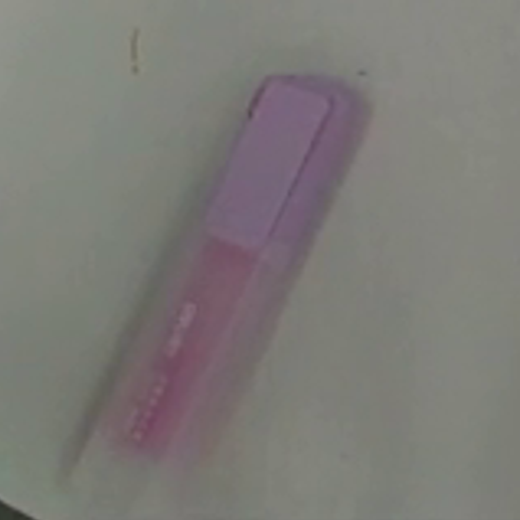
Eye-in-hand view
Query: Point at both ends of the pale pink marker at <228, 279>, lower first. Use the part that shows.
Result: <129, 476> and <328, 76>
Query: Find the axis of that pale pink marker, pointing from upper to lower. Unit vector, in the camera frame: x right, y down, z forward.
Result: [-0.42, 0.91, -0.04]
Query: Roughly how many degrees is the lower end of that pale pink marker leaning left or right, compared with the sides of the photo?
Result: Left by 26°.
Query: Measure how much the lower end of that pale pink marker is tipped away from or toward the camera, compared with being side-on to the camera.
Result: Toward the camera by 1°.
